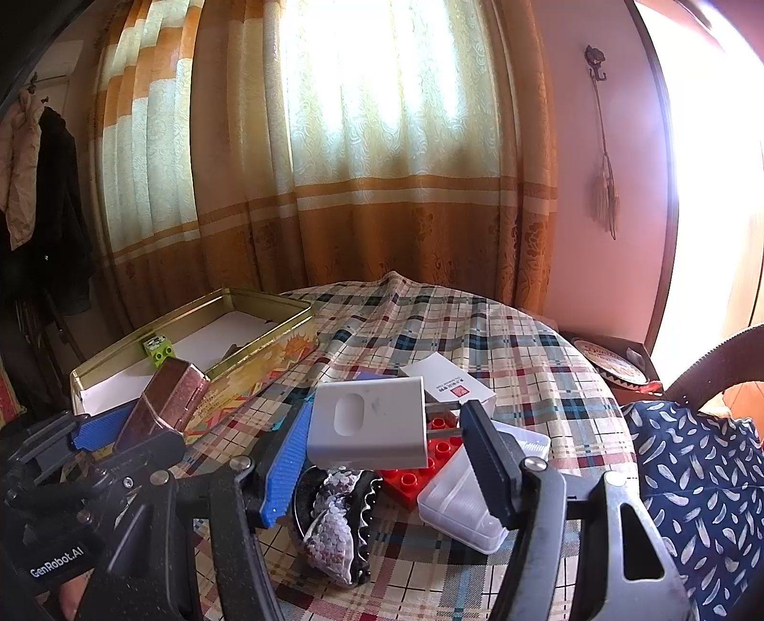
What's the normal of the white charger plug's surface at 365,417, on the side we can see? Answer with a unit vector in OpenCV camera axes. x=-0.15, y=-0.73, z=-0.67
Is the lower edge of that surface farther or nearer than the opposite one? Nearer.
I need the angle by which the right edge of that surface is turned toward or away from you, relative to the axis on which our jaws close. 8 degrees toward.
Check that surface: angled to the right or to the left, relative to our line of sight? Left.
